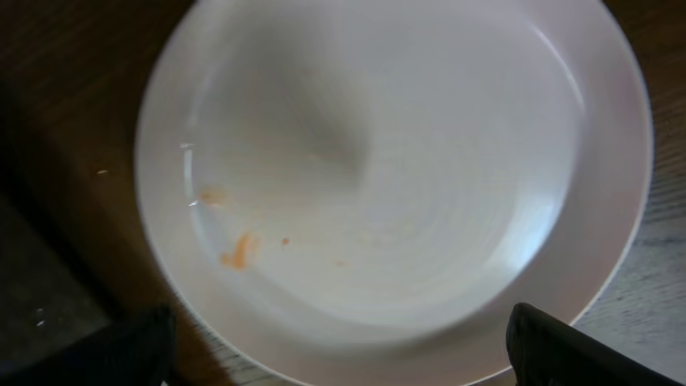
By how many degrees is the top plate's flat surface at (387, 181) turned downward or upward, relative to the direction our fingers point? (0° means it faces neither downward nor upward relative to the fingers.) 5 degrees up
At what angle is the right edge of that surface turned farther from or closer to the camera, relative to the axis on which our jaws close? 3 degrees closer
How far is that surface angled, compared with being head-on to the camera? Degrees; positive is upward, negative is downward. -18
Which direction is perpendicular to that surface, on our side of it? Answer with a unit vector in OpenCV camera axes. [-0.05, 0.33, -0.94]
